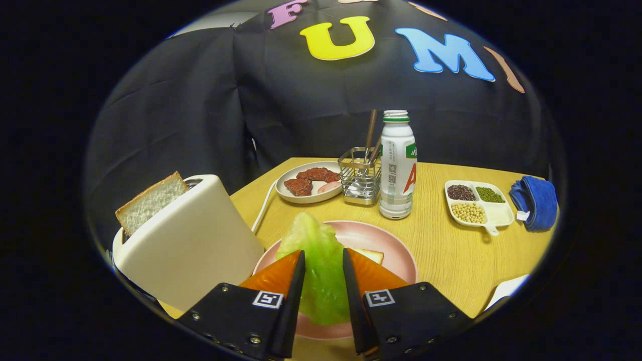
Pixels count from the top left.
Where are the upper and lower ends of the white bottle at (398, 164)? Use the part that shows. (394, 110) and (395, 219)
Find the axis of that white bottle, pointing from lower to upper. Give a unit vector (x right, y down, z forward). x=-0.15, y=-0.93, z=-0.34
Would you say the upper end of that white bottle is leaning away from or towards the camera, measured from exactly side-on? towards
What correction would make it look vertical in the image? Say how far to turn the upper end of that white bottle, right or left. turn it 1° right
